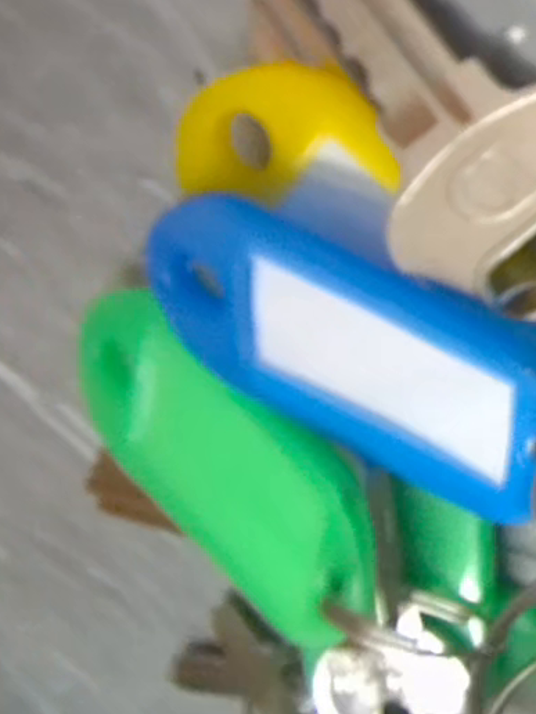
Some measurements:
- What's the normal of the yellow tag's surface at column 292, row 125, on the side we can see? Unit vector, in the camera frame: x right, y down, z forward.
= [-0.79, 0.25, -0.56]
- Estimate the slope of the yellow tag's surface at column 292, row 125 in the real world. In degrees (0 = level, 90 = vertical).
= 9°.
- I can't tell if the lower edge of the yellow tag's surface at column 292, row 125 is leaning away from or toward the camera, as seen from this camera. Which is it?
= Away.
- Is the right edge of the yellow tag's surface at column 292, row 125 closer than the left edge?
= Yes.
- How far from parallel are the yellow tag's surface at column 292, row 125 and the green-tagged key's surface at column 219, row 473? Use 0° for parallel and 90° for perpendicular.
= 7°.
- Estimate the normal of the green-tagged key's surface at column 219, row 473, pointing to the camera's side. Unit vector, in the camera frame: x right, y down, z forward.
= [-0.86, 0.24, -0.46]
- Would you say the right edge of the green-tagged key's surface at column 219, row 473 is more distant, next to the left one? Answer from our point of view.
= No.
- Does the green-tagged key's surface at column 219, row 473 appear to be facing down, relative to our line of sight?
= Yes.
